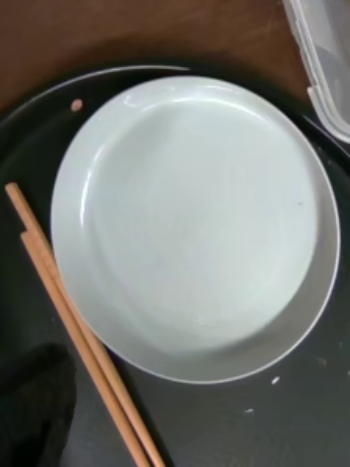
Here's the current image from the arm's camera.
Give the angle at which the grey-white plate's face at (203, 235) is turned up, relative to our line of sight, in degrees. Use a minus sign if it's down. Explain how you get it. Normal (right, down, forward): (-0.44, 0.17, -0.88)
Result: -11
